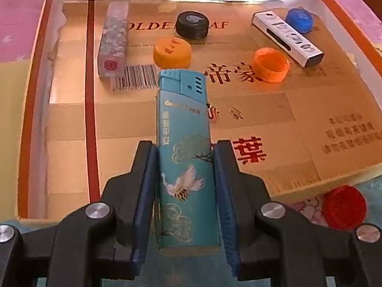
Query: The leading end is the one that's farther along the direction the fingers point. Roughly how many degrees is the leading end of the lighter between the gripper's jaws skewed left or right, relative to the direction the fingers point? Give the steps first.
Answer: Ends: upper (181,68); lower (190,251)
Axis, lower to upper (right, down, forward): x=-0.05, y=-0.91, z=0.41
Fingers: x=-0.02, y=-0.48, z=0.87
Result: 3 deg left
